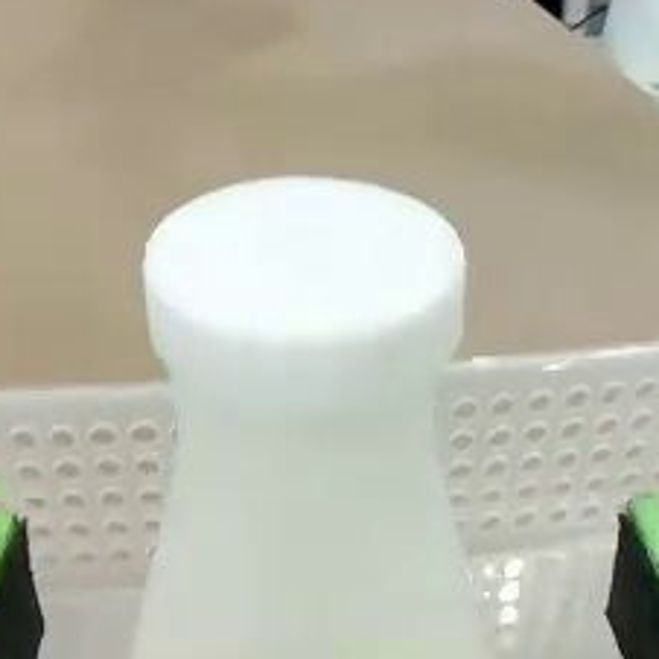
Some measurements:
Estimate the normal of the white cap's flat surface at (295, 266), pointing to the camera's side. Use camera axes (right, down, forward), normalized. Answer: [0.01, -0.81, -0.59]
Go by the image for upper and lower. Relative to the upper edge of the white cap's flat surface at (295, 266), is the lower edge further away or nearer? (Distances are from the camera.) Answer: Nearer
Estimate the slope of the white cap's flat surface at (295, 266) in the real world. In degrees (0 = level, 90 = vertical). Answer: 2 degrees
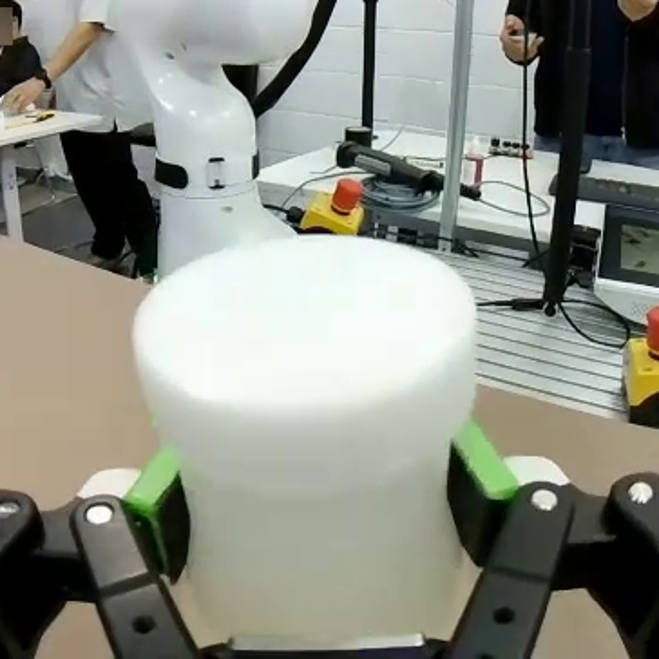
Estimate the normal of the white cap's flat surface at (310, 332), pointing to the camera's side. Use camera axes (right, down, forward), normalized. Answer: [-0.05, -0.85, -0.53]
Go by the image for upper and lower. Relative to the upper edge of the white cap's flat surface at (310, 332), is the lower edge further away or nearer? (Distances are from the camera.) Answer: Nearer
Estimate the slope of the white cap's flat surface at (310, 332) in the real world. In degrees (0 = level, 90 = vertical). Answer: 6 degrees
